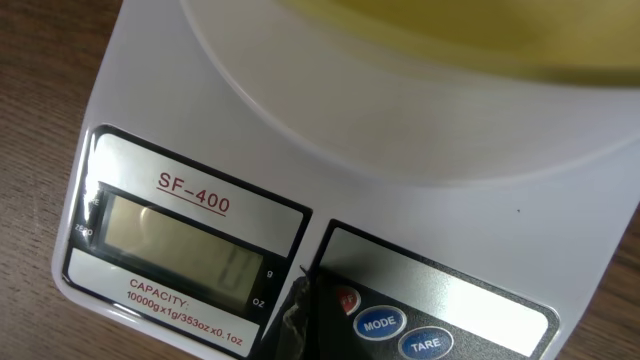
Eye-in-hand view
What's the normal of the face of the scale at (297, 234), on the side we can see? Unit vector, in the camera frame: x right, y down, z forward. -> (-0.12, 0.14, -0.98)
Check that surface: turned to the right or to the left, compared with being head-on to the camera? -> To the left.
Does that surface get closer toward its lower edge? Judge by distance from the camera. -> Nope.
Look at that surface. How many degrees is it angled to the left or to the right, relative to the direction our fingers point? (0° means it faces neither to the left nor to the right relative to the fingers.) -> To the left by 7°.
